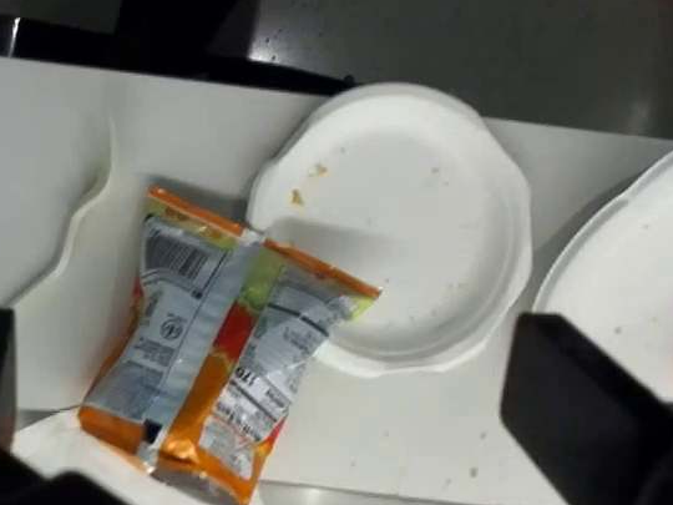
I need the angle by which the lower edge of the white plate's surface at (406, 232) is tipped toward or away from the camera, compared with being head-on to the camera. toward the camera by 3 deg
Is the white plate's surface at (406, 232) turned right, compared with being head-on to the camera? yep
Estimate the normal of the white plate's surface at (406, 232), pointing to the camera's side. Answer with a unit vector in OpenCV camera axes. (0.26, -0.03, -0.96)
